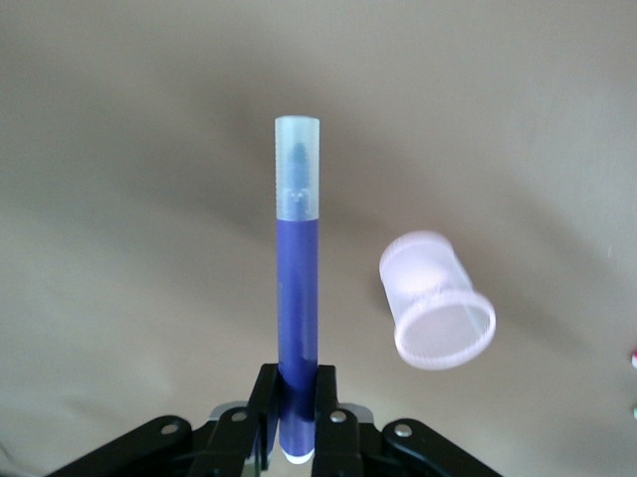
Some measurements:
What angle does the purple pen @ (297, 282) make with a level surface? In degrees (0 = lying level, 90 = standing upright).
28°
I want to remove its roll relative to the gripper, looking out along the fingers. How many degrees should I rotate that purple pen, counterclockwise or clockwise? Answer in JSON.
{"turn": "counterclockwise", "degrees": 2}
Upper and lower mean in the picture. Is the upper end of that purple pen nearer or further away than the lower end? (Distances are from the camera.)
nearer
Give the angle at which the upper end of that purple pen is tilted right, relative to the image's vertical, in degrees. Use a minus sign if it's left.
0
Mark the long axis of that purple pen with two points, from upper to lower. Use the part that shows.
(298, 116) and (297, 462)
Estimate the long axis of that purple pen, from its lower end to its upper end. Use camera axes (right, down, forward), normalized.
[0.01, -0.99, -0.10]
